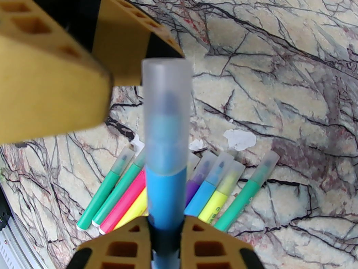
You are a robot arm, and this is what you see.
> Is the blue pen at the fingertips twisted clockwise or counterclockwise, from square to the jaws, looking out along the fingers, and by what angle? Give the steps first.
Ends: upper x=168, y=58; lower x=163, y=268
Axis, lower to upper (right, down, forward): (0.03, -0.93, -0.37)
Fingers: (-0.04, -0.60, 0.80)
Result: 2° clockwise
